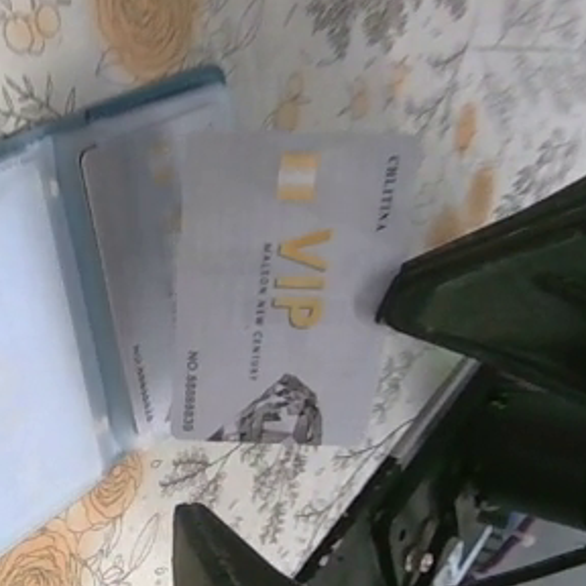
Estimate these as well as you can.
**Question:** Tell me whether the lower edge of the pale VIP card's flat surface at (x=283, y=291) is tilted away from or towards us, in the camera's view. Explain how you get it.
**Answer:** Normal (right, down, forward): x=0.08, y=0.39, z=-0.92
Result: away

